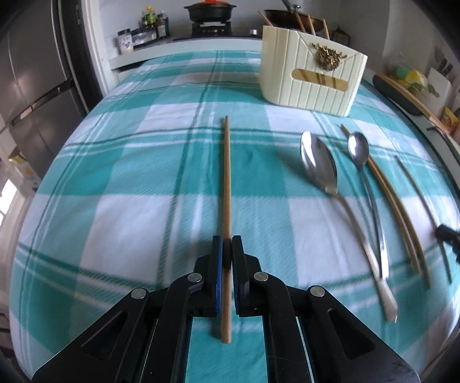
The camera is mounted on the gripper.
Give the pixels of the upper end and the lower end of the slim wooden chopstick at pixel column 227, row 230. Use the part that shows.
column 227, row 115 and column 226, row 343

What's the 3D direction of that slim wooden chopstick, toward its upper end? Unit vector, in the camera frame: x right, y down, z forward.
[-0.01, -0.80, 0.60]

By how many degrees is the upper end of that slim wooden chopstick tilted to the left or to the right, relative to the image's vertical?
0 degrees

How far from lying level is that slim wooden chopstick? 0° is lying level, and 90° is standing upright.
1 degree

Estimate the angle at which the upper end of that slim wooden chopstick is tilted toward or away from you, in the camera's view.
away by 38 degrees

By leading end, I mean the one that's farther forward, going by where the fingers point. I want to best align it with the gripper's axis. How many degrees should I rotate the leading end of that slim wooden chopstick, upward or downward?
turn it down by 39 degrees

